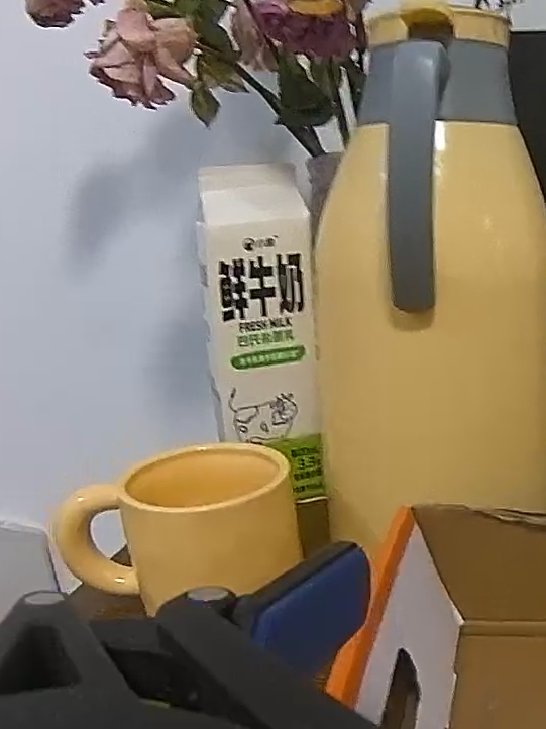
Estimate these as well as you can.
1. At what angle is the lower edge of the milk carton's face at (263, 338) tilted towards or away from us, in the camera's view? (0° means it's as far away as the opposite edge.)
9 degrees away.
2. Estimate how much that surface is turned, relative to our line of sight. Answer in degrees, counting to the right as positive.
7
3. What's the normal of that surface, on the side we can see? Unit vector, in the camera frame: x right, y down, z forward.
[0.13, 0.19, -0.97]
